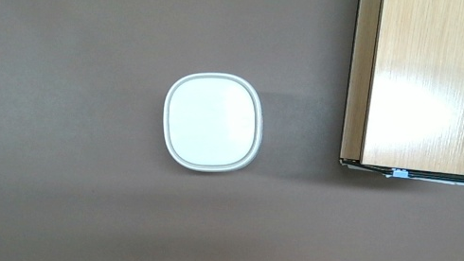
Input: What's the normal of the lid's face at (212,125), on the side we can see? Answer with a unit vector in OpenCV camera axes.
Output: [-0.10, -0.05, -0.99]
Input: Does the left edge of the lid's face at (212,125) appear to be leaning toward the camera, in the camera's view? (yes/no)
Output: no
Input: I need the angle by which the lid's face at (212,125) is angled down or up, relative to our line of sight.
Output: 4° up
